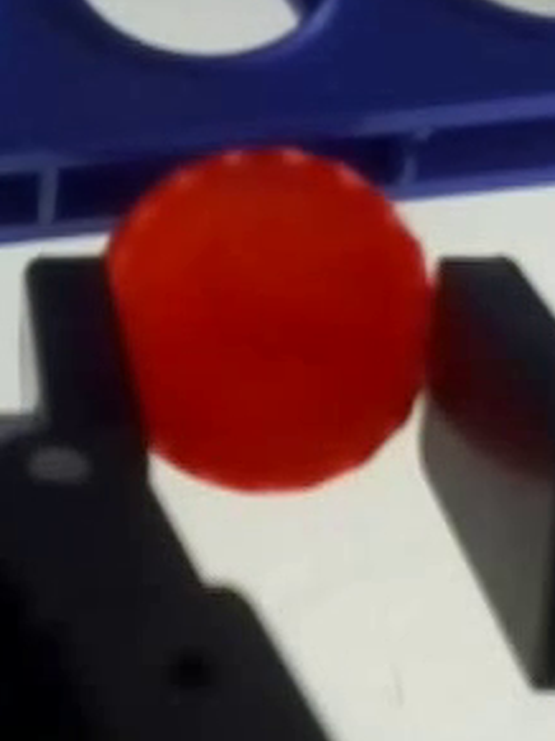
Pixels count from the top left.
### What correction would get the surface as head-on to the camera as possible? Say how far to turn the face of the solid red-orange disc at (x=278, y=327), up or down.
turn it down by 2 deg

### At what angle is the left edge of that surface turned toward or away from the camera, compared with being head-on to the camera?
toward the camera by 13 deg

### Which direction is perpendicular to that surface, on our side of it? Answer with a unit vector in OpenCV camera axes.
[0.23, -0.01, -0.97]

